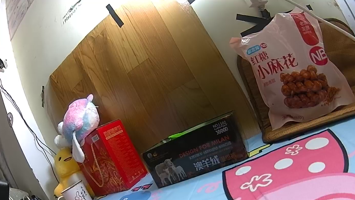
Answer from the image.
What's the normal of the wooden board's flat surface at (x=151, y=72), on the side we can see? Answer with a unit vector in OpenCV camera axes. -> x=-0.35, y=0.13, z=-0.93
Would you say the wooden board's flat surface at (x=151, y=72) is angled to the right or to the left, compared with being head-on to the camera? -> Left.
